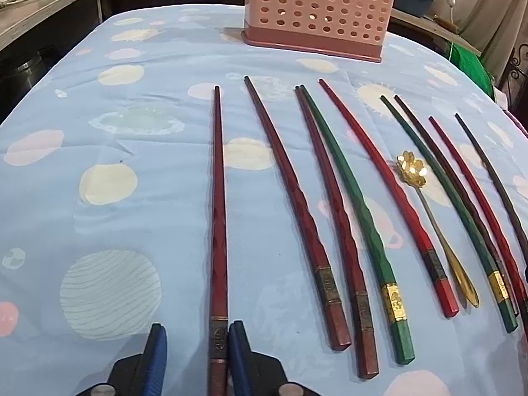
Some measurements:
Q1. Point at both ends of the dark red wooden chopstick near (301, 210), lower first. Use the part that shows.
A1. (343, 350) and (245, 77)

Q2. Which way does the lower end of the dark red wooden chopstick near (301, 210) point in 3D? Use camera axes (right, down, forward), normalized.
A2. [0.21, 0.72, -0.66]

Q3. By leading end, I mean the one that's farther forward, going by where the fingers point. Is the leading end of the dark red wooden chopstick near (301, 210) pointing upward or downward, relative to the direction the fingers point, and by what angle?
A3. Up by 40°.

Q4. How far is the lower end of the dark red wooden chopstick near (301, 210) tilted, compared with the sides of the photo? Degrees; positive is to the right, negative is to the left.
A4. 20

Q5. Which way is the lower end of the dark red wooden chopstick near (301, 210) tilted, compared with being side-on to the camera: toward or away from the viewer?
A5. Toward.

